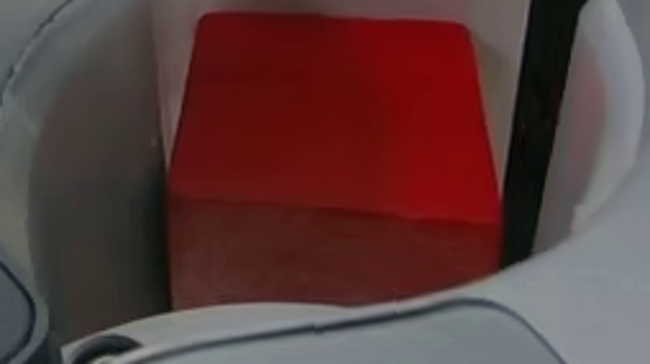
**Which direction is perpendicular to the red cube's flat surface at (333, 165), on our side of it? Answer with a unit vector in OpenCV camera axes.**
(0.03, -0.74, -0.67)

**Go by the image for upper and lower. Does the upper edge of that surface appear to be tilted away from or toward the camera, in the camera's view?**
away

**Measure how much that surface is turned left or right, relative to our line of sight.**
3° right

